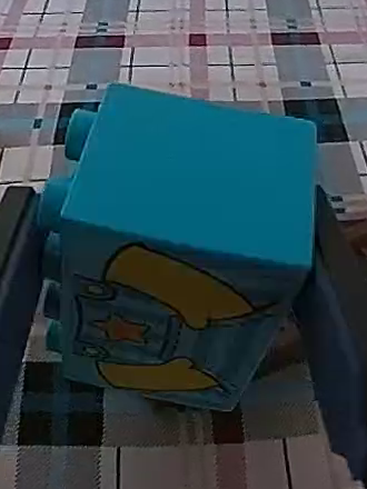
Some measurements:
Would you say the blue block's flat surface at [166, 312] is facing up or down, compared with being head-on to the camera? Down.
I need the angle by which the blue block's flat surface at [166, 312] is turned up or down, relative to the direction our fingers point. 22° down.
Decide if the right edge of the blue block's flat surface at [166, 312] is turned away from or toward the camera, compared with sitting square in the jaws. Toward the camera.
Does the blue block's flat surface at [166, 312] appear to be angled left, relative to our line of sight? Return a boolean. True
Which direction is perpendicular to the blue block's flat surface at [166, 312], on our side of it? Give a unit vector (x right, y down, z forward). x=-0.17, y=0.80, z=-0.58
